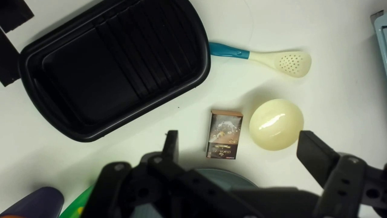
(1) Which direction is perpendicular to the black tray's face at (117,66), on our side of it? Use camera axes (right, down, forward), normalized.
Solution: (0.02, 0.30, -0.95)
